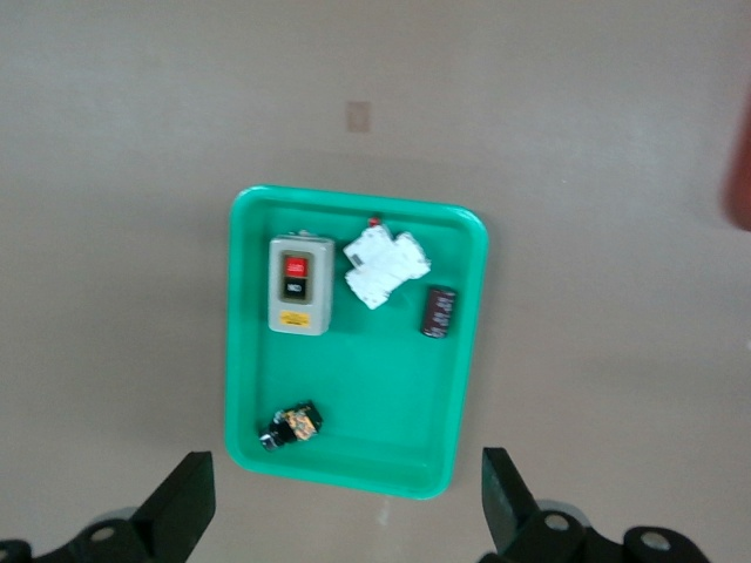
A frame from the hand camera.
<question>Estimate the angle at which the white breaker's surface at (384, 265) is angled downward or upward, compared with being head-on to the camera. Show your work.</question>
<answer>Normal (right, down, forward): [-0.14, 0.16, -0.98]
Result: 7° down</answer>
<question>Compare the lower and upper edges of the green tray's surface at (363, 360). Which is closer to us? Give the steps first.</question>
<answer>Normal (right, down, forward): [-0.13, 0.22, -0.97]
Result: upper</answer>
